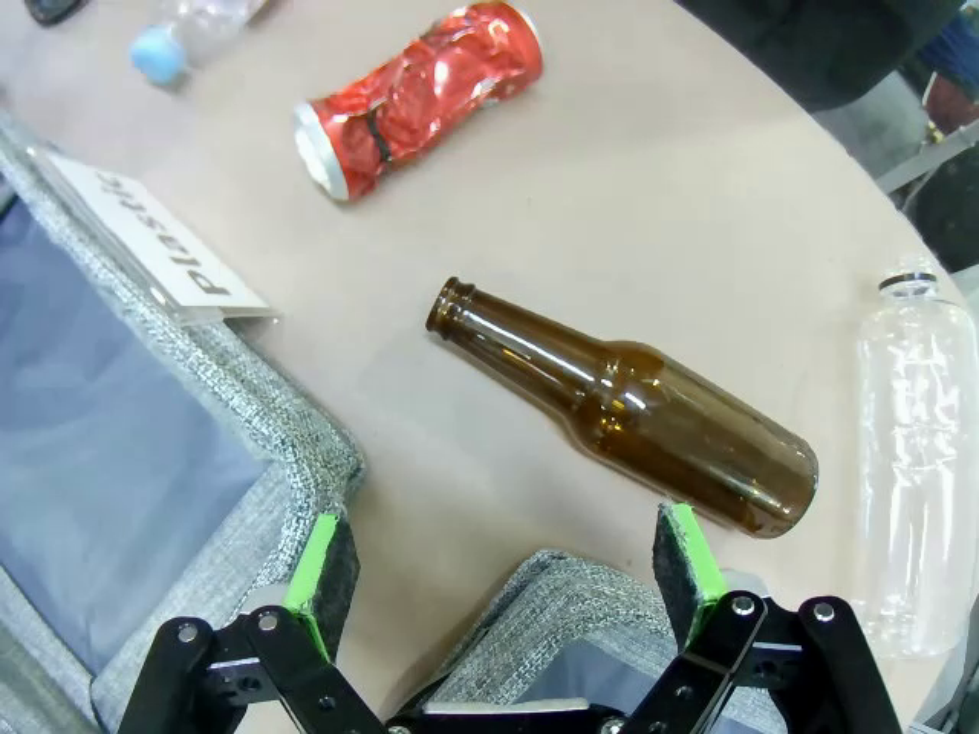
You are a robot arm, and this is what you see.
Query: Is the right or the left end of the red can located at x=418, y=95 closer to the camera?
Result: Left
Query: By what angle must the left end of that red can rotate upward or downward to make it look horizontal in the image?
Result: Turn it 33 degrees up
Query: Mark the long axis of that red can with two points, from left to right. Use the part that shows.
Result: x=309, y=173 and x=533, y=26
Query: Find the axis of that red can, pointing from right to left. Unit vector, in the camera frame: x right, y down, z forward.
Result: x=-0.73, y=0.66, z=-0.17
